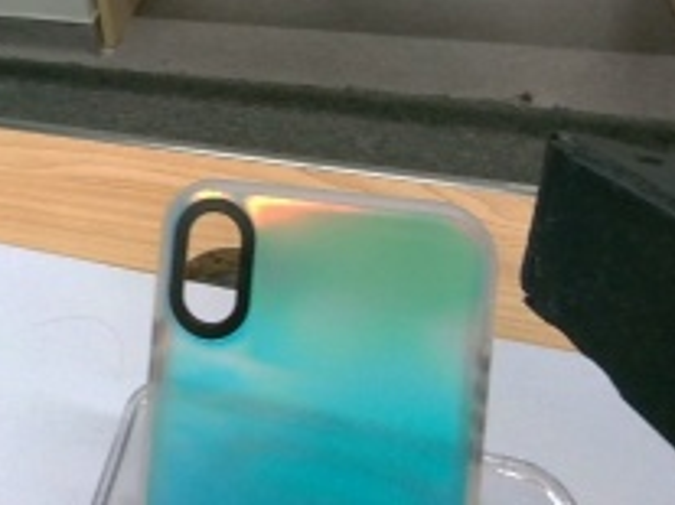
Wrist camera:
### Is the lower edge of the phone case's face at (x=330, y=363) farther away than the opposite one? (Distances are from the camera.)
Yes.

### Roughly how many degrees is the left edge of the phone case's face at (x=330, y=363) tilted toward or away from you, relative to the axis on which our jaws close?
Away by 15 degrees.

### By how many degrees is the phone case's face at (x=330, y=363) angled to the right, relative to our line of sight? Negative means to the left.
0

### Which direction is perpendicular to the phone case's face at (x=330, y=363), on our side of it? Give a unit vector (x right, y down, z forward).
[0.02, 0.16, -0.99]

